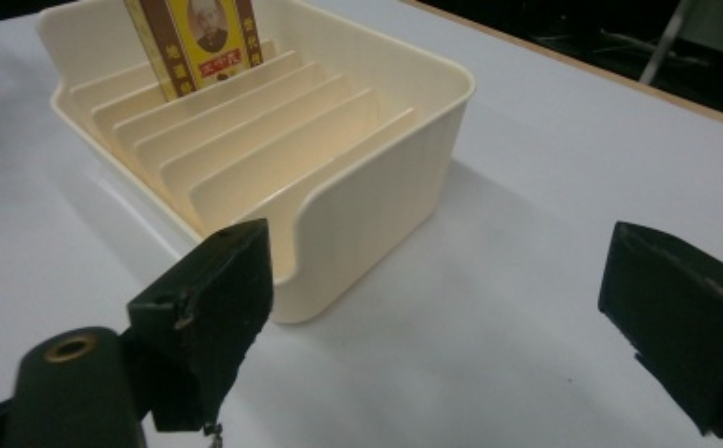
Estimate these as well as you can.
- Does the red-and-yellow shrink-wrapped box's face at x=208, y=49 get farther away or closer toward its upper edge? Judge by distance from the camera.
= closer
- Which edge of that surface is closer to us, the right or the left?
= left
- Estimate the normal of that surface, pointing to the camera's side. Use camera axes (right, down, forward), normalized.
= x=0.72, y=0.53, z=-0.44
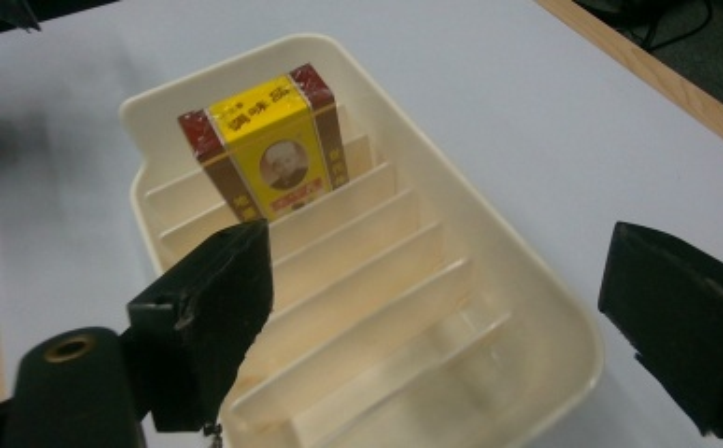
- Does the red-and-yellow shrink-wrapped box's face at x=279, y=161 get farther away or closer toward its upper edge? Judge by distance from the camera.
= closer
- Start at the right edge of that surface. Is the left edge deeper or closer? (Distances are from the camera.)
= closer
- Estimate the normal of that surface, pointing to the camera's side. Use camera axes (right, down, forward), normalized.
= x=0.50, y=0.74, z=-0.45
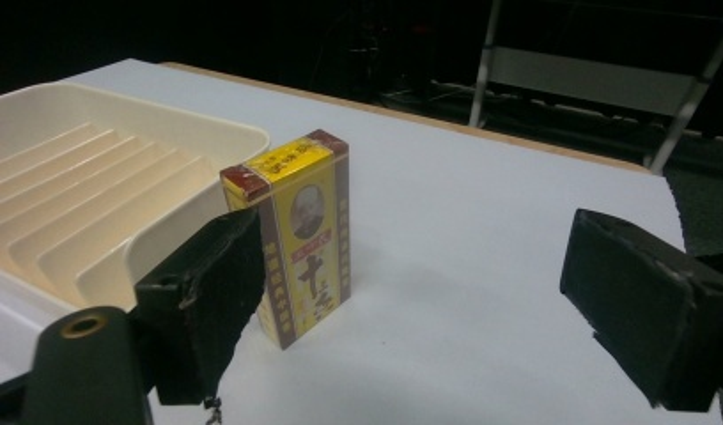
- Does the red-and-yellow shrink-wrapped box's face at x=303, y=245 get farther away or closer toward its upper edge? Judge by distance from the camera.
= closer
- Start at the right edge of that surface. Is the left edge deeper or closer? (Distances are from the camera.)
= closer
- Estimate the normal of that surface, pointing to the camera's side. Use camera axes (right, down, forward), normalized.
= x=0.70, y=0.47, z=-0.54
